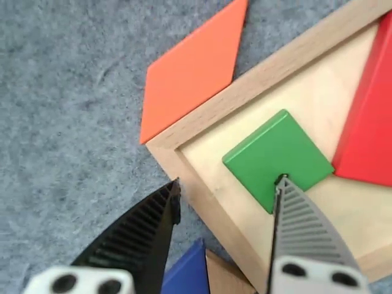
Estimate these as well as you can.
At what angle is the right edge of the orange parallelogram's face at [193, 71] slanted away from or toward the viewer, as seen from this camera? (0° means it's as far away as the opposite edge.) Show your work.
Normal (right, down, forward): [-0.09, 0.29, -0.95]
Result: 6° toward.
